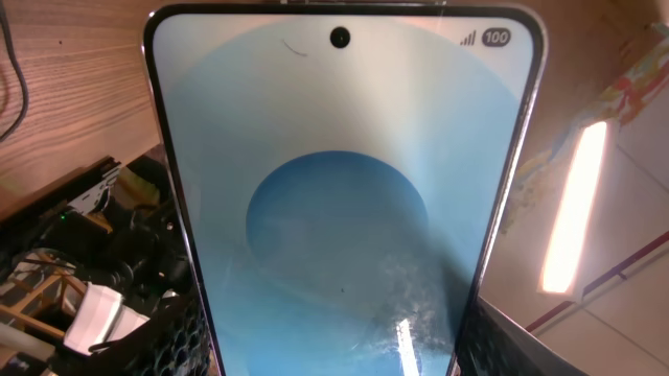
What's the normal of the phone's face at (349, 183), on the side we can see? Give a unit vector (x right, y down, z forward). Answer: x=-0.05, y=0.44, z=-0.90
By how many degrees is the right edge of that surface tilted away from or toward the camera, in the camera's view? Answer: Toward by 1 degree
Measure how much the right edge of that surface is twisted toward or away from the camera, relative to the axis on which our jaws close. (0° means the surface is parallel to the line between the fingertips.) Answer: Toward by 3 degrees
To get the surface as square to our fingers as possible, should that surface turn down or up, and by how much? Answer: 0 degrees
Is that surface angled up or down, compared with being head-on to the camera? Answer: Down
